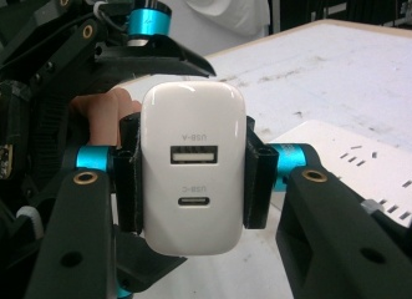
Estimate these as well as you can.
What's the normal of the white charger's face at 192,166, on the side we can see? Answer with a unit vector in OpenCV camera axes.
[0.12, 0.11, -0.99]

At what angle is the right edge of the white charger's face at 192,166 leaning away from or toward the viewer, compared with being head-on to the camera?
Away by 4°.

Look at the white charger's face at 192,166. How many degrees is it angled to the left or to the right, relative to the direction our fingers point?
Left by 2°.

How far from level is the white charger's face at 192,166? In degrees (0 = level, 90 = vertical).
63°.

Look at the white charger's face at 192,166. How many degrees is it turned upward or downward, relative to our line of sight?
Down by 10°.

